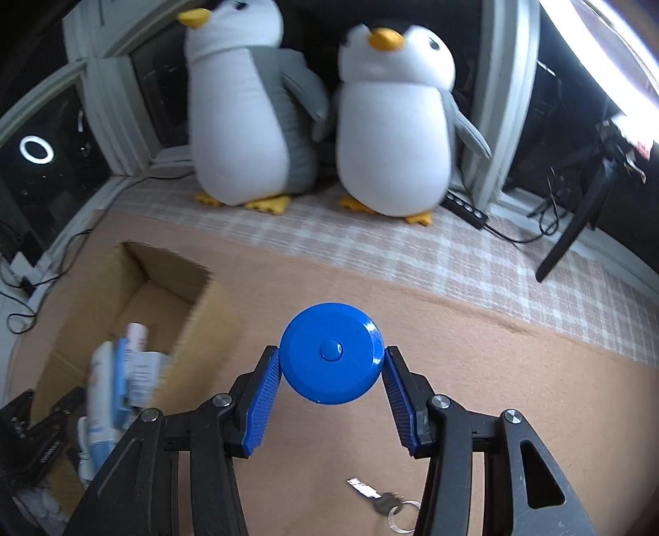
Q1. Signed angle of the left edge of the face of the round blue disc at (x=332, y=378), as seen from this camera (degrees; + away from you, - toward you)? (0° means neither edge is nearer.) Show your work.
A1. Normal (right, down, forward): (-0.09, -0.39, -0.92)
Result: 5

